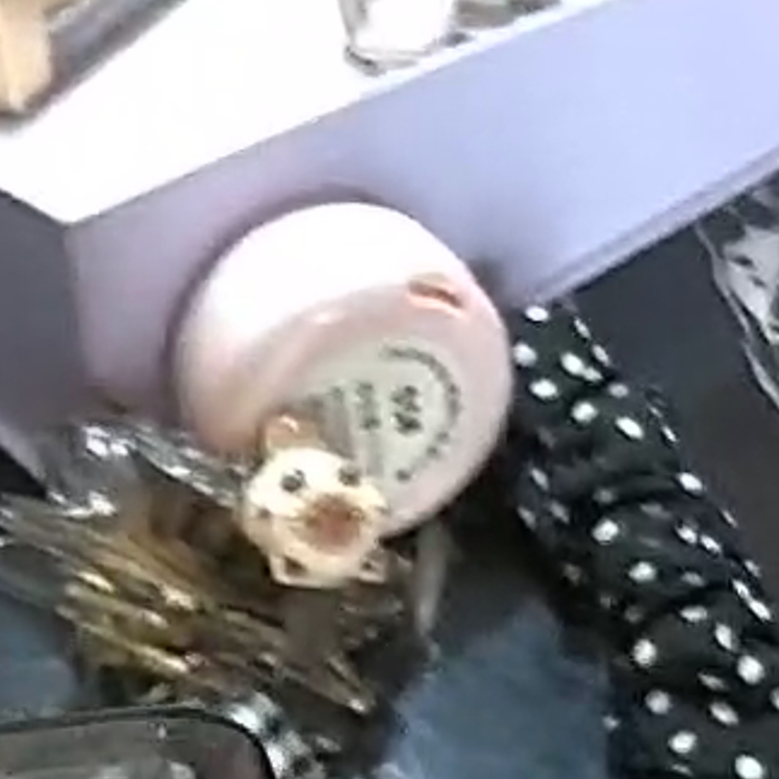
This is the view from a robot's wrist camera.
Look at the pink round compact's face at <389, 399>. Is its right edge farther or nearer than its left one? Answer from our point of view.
Farther
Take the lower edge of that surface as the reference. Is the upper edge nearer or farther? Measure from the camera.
Nearer
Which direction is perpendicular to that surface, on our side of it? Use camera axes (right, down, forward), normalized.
x=0.44, y=0.51, z=-0.74
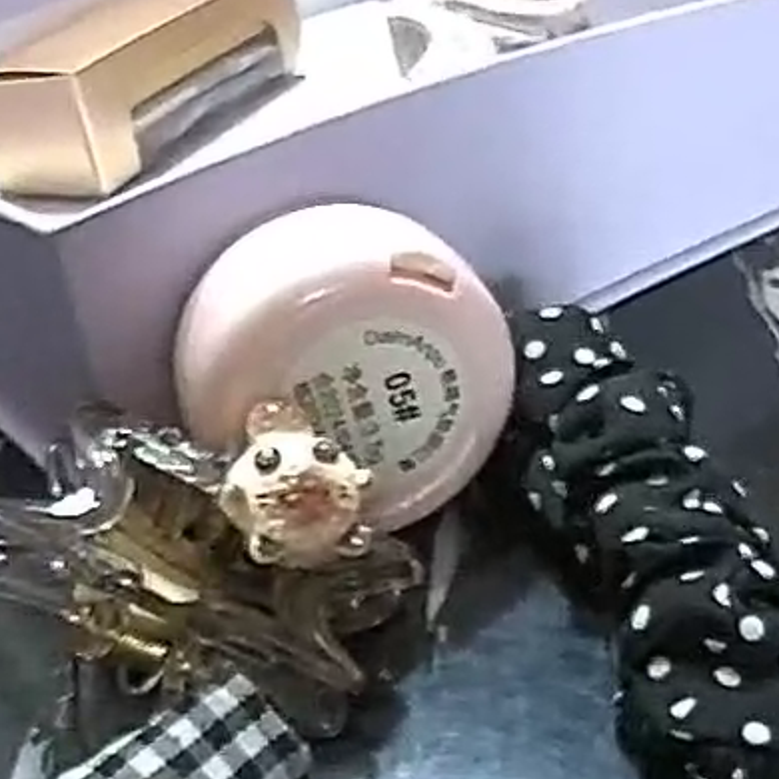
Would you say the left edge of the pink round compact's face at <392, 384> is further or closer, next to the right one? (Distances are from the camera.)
Closer
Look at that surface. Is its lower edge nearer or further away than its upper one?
Further away
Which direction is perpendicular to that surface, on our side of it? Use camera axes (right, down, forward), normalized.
x=0.37, y=0.41, z=-0.84
